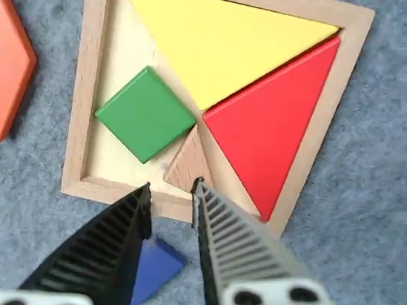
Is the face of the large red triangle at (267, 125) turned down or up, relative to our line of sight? Down
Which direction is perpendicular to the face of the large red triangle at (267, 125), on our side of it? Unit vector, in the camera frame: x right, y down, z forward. (0.06, 0.39, -0.92)
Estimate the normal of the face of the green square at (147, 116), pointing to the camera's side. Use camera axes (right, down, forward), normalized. (0.04, 0.37, -0.93)
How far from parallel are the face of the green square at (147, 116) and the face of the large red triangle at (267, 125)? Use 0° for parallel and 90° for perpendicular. 2 deg
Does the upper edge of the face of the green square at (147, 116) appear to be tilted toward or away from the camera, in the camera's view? Toward
